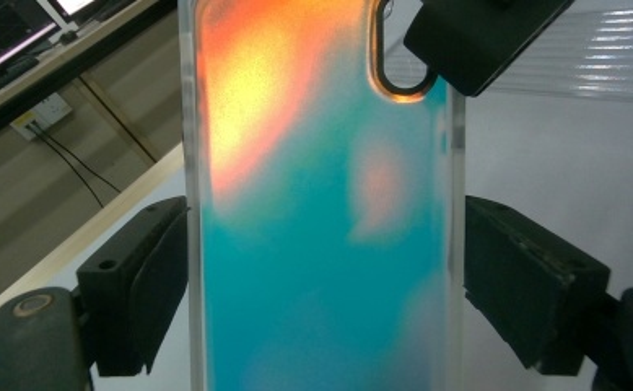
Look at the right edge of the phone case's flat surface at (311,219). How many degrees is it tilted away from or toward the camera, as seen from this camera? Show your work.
Normal (right, down, forward): x=0.05, y=0.10, z=-0.99
Result: 2 degrees away from the camera.
